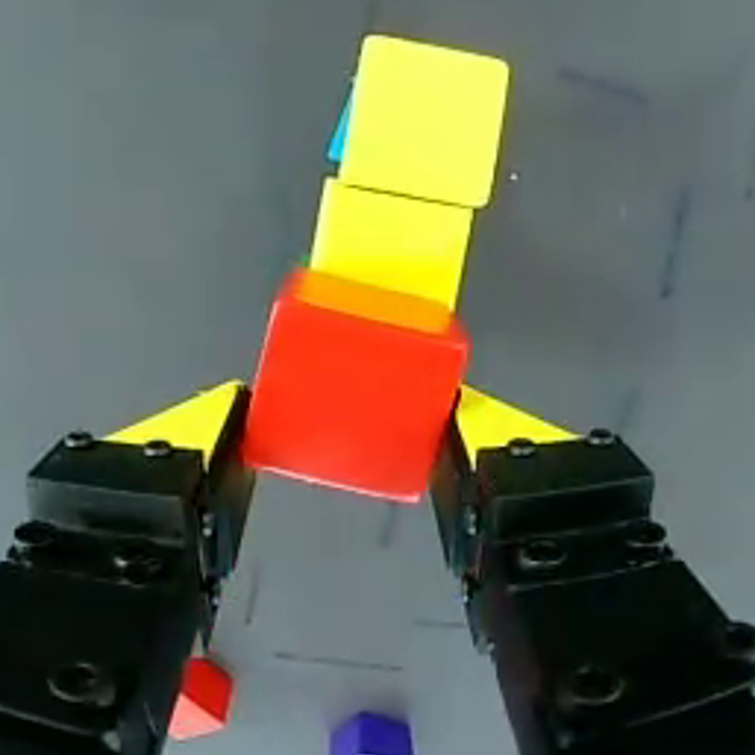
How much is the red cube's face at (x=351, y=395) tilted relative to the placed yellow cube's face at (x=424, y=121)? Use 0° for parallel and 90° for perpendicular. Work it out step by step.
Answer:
Normal (right, down, forward): [0.02, 0.32, -0.95]
Other normal: [0.04, 0.35, -0.94]
Result: 2°
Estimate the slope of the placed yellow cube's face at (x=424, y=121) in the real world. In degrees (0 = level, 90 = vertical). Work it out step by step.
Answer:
Normal (right, down, forward): [0.04, 0.35, -0.94]
Up: [0.05, 0.35, -0.94]
Result: 0°
